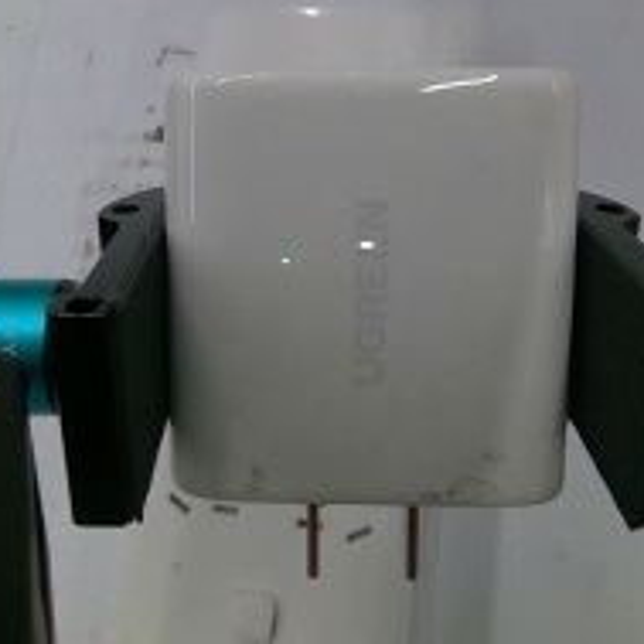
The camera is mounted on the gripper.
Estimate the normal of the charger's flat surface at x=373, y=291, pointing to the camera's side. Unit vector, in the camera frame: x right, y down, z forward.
x=-0.03, y=0.21, z=-0.98

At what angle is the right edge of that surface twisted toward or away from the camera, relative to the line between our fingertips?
4 degrees toward

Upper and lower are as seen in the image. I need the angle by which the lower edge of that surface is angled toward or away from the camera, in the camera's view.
10 degrees away

